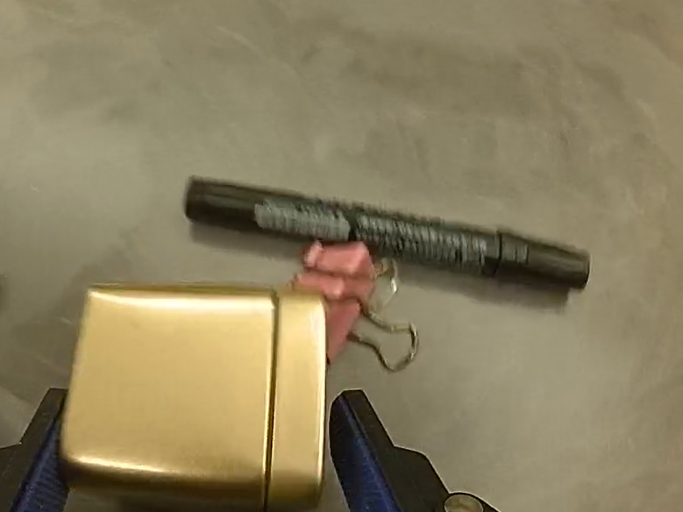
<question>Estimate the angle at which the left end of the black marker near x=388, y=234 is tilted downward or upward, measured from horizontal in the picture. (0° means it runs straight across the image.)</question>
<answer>upward by 11 degrees</answer>
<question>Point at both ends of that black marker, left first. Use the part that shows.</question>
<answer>x=185, y=197 and x=588, y=276</answer>
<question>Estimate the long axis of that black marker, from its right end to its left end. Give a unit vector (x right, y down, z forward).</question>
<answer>[-0.98, -0.19, -0.01]</answer>
